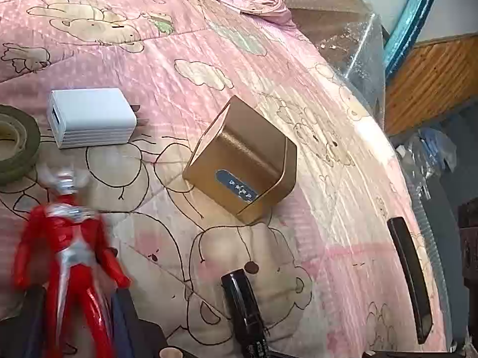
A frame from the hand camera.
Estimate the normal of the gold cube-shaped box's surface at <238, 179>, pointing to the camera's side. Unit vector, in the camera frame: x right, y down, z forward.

x=-0.19, y=0.61, z=-0.77

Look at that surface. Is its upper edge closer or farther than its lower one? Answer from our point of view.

closer

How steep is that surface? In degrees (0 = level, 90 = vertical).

89°

